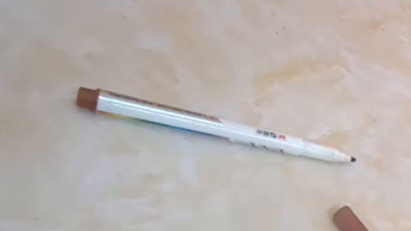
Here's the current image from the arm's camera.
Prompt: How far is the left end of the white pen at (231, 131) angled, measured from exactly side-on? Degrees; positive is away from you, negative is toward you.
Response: -10

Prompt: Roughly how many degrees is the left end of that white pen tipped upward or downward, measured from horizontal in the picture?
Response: Upward by 13°.

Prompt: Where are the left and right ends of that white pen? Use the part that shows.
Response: (77, 94) and (354, 160)

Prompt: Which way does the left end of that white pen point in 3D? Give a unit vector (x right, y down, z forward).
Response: (-0.97, -0.22, -0.12)

